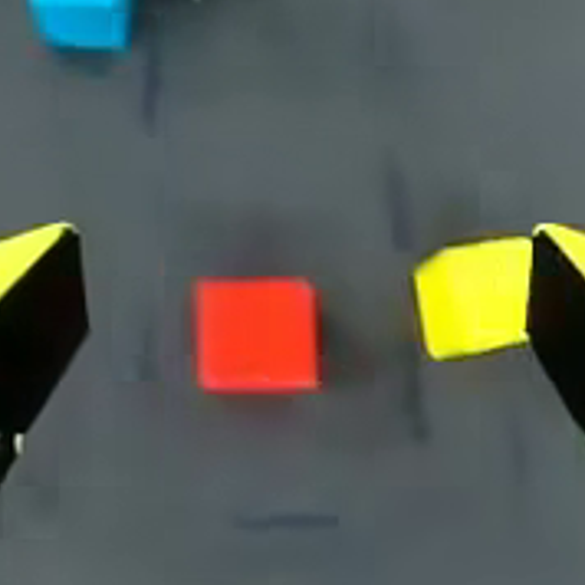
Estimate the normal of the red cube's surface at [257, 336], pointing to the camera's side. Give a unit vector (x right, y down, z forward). (0.11, -0.15, -0.98)
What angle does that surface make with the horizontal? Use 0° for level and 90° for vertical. 1 degree
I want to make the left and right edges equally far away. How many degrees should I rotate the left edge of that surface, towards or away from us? turn it away from us by 4 degrees
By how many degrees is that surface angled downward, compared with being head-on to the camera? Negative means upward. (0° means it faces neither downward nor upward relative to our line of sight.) -5
